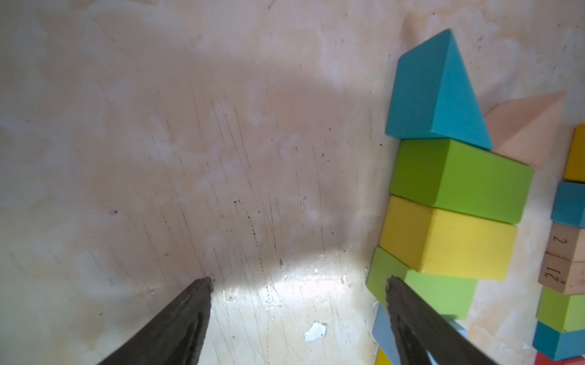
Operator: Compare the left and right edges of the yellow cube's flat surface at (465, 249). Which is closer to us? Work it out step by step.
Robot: Normal (right, down, forward): x=0.25, y=0.14, z=-0.96
Result: left
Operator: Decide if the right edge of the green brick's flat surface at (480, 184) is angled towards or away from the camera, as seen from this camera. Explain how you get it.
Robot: Normal (right, down, forward): x=0.26, y=0.14, z=-0.96
Result: away
